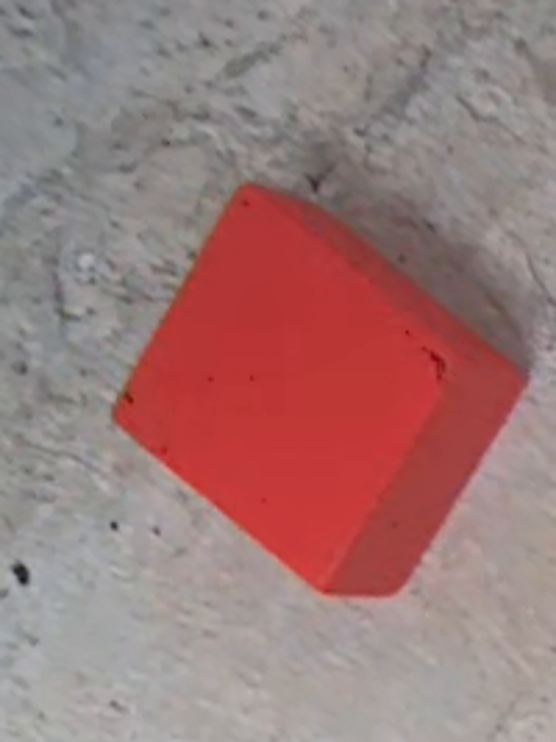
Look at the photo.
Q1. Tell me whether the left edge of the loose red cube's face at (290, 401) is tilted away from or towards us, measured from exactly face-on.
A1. Away.

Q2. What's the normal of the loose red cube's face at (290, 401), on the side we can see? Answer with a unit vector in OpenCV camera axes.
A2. [-0.57, -0.11, -0.82]

